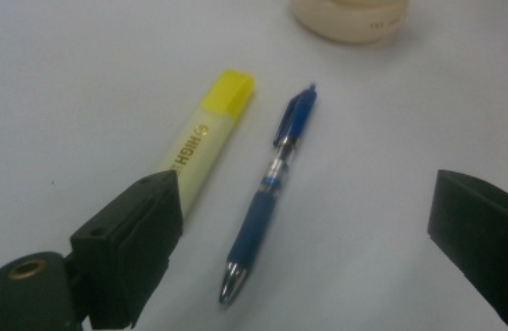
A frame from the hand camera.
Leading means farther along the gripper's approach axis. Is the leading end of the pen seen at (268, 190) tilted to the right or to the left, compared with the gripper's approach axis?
right
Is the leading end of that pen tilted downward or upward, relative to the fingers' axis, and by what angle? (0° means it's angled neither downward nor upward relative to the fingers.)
up by 36°
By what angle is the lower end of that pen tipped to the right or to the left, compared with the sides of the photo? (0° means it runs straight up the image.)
left by 21°
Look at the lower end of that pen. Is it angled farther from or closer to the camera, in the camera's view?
closer
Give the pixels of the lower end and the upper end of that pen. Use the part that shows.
(224, 304) and (308, 84)
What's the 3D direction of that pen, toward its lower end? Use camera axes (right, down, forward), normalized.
[-0.33, 0.77, -0.54]
